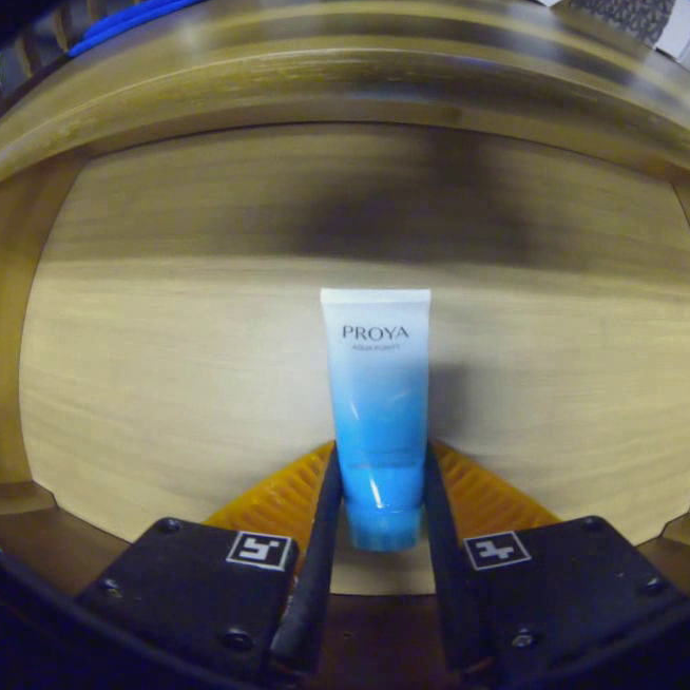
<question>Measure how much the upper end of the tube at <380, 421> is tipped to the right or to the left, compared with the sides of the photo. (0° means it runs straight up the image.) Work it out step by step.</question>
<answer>Ends: upper <376, 287>; lower <384, 551>
Result: left by 2 degrees</answer>
